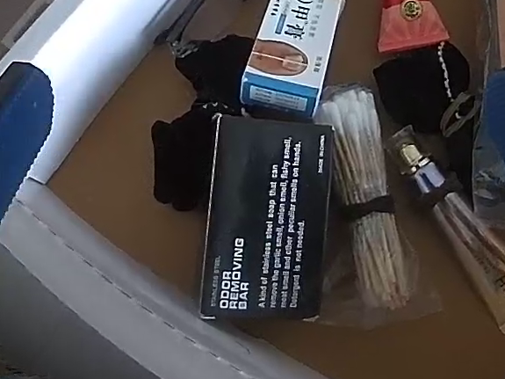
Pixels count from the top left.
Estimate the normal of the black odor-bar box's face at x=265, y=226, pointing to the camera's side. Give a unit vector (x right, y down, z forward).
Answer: x=0.22, y=0.06, z=-0.97
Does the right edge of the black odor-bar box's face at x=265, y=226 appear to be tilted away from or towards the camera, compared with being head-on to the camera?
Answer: Away from the camera
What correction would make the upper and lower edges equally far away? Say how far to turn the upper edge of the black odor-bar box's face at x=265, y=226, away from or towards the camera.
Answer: Turn it away from the camera by 7 degrees
